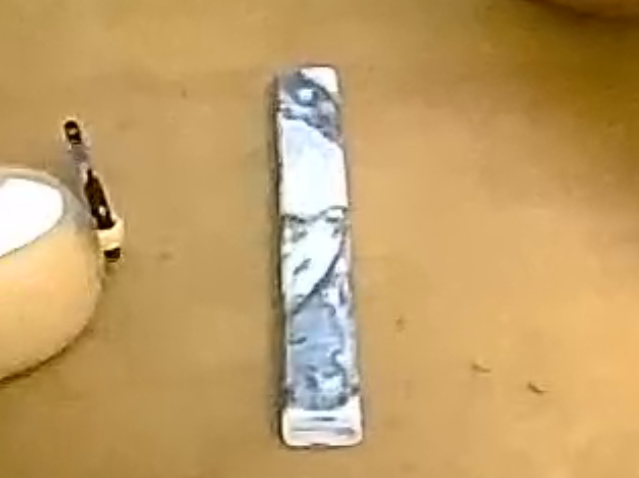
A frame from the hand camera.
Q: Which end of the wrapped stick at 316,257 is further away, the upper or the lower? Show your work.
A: Ends: lower 323,448; upper 303,68
Axis, upper to lower (right, down, forward): (0.02, 0.67, -0.74)
Result: the upper end
